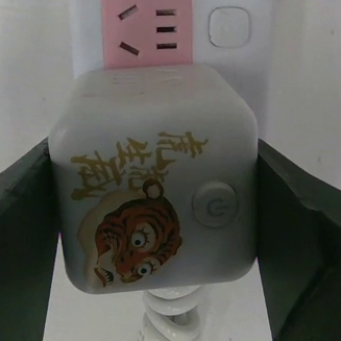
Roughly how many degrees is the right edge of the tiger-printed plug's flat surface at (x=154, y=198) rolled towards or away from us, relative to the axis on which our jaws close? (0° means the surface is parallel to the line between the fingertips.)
away by 6°

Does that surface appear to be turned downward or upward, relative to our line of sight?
down

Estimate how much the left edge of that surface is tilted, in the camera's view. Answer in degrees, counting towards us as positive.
5

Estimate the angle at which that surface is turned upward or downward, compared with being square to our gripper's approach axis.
up by 42°

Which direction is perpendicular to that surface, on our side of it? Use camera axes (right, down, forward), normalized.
(0.12, 0.31, -0.94)

